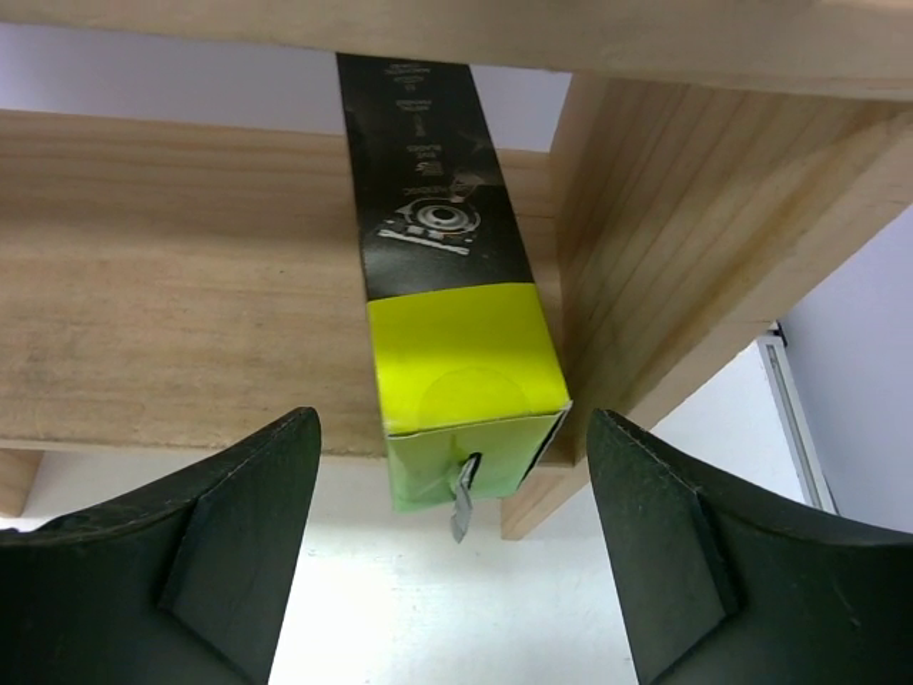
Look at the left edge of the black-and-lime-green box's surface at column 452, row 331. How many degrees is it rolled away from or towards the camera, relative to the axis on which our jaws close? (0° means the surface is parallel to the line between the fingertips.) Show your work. Normal (right, down, forward): (0.07, -0.46, -0.89)
Line between the fingertips: (1.00, 0.00, 0.01)
Result: 4 deg towards the camera
